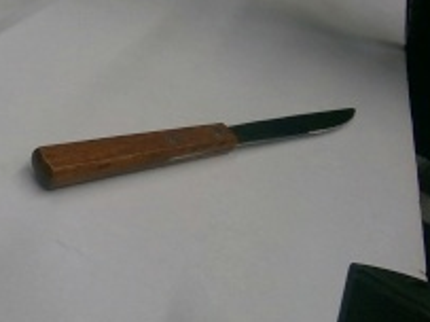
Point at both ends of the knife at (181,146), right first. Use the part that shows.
(355,115) and (33,172)
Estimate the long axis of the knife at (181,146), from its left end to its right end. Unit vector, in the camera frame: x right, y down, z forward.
[0.68, -0.13, 0.73]
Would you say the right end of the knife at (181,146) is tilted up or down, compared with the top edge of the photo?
up
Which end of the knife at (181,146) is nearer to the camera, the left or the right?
the left end
